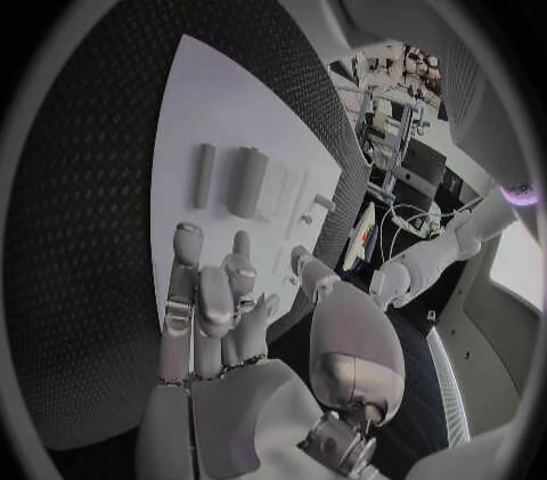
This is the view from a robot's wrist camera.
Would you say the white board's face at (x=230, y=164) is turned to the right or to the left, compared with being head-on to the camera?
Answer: Right
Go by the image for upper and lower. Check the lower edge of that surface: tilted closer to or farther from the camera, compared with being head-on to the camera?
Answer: Farther
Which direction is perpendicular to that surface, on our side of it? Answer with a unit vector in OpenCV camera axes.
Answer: (0.68, 0.44, -0.58)
